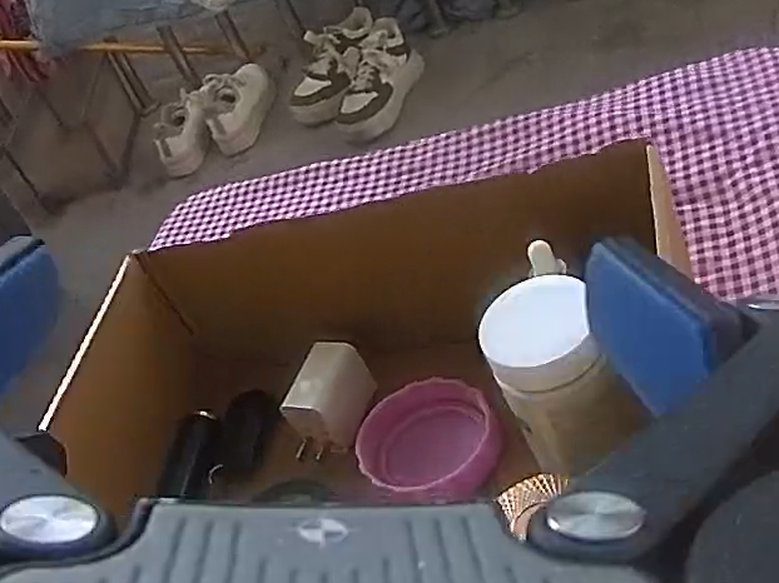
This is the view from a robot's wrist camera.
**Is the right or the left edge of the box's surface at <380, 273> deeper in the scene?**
The left edge

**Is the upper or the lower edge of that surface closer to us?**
The upper edge

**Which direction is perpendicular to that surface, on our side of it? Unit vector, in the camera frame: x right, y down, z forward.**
[-0.18, 0.67, -0.72]

